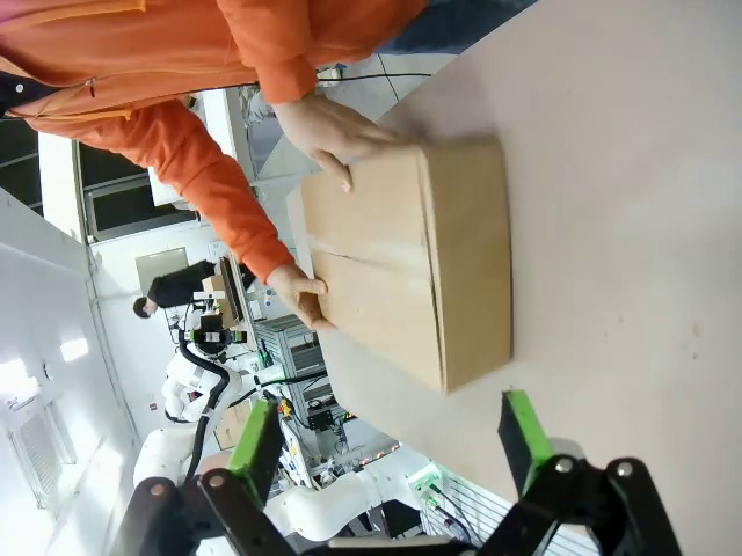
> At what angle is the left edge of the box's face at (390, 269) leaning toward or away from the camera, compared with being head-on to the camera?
Away by 61°
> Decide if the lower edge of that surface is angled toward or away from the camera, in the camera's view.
Away
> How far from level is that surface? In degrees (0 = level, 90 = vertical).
1°
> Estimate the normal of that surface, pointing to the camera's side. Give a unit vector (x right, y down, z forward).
x=-0.87, y=0.25, z=-0.43
